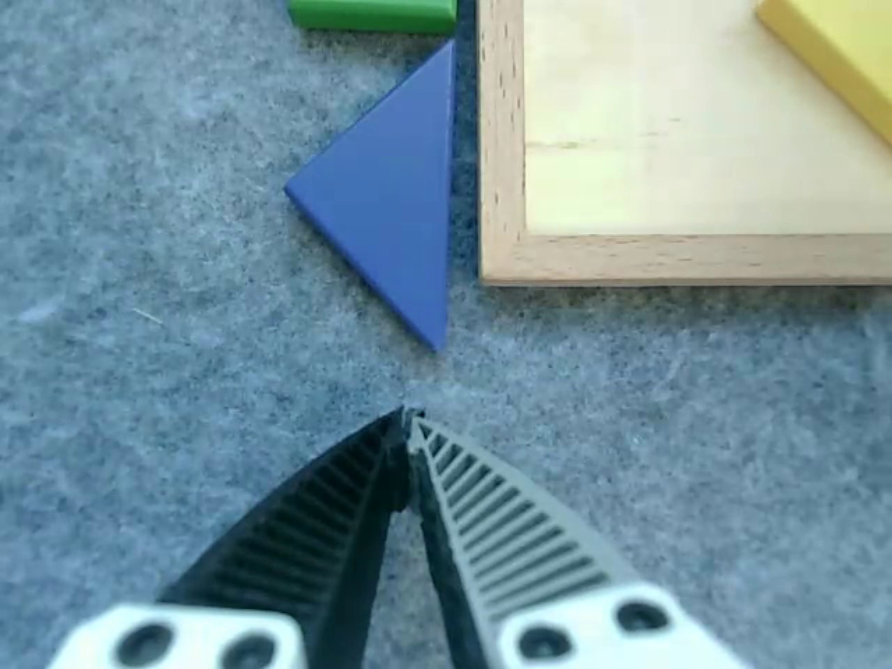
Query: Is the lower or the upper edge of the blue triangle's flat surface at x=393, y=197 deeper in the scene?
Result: the upper edge
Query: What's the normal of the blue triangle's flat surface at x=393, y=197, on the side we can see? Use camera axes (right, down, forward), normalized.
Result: x=0.03, y=-0.07, z=-1.00
